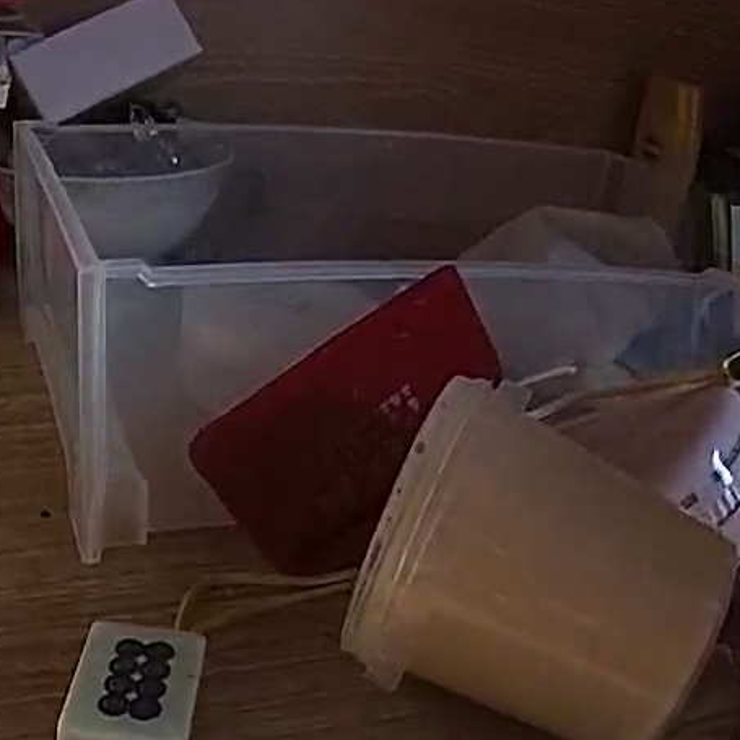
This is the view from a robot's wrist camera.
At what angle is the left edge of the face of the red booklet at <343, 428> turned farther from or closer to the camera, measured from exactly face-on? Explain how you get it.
Normal (right, down, forward): x=0.32, y=0.16, z=-0.93
Result: 18° closer to the camera

